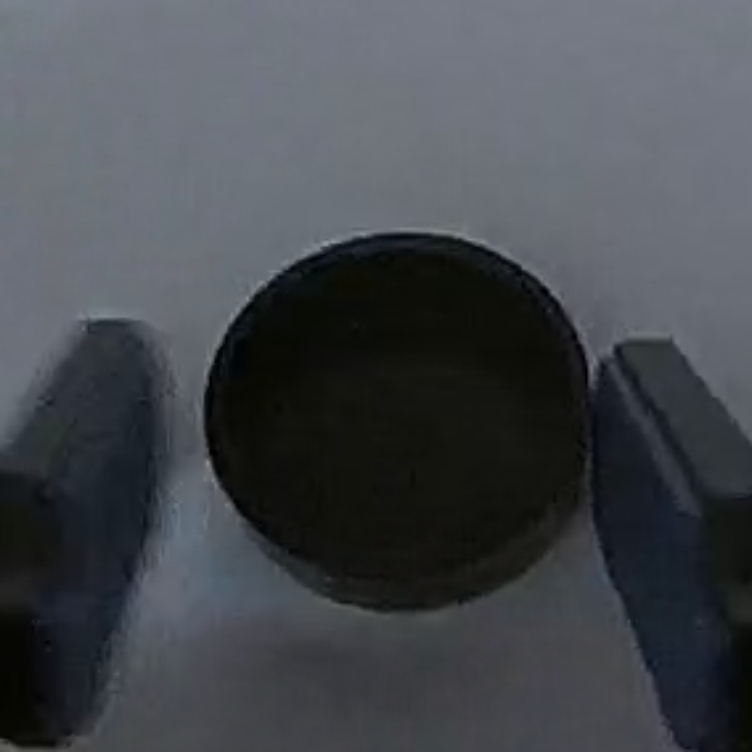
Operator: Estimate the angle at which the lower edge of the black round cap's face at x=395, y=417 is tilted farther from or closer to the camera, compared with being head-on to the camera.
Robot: 17 degrees farther.
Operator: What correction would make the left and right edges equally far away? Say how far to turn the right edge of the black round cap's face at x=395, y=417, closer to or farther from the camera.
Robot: Turn it 2 degrees farther from the camera.
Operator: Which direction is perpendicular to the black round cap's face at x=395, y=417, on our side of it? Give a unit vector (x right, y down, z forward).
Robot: [-0.04, 0.27, -0.96]
